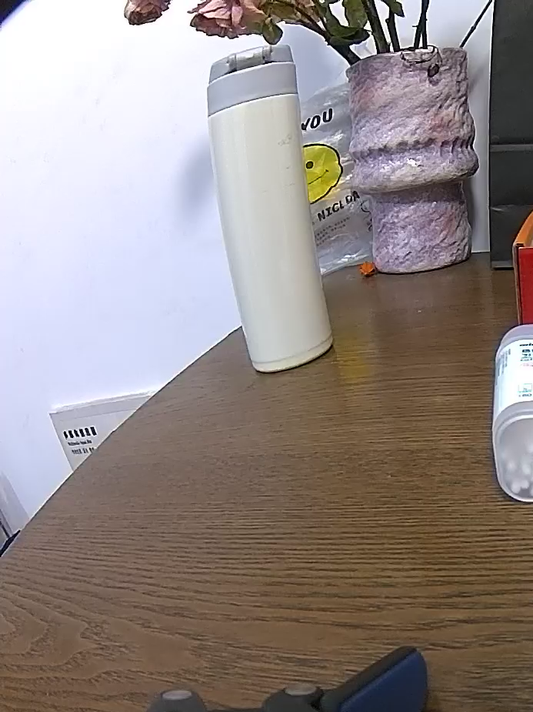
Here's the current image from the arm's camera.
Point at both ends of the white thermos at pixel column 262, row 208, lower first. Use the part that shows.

column 293, row 368 and column 251, row 47

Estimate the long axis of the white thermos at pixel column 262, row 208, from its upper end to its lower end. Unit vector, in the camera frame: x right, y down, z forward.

x=0.27, y=0.91, z=0.30

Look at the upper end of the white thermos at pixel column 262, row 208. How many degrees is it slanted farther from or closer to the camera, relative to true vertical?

1° closer

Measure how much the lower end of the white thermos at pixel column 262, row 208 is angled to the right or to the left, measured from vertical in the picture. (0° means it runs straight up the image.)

7° right

